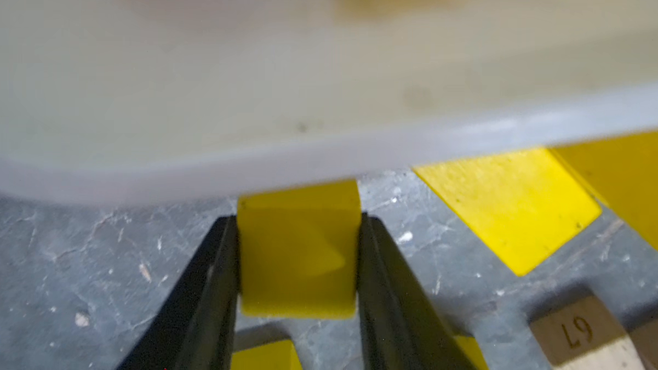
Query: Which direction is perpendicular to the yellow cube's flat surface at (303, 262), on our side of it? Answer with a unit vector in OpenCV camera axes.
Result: [0.05, 0.47, -0.88]
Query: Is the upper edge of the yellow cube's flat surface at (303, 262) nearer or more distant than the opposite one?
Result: Nearer.
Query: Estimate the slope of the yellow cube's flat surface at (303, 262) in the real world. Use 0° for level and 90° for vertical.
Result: 7 deg.
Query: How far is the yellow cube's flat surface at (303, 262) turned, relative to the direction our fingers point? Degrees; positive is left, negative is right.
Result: 2
